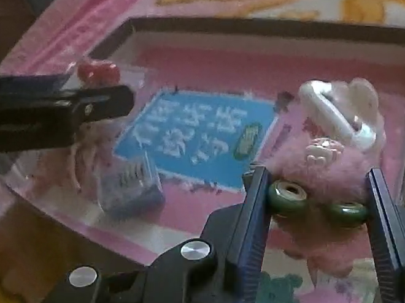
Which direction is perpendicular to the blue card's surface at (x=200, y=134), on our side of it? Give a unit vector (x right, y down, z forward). [-0.32, -0.62, -0.72]
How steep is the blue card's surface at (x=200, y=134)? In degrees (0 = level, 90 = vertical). 1 degree
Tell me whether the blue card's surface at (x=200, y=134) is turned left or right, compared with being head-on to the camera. Left
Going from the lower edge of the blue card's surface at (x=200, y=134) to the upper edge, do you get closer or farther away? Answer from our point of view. Farther away
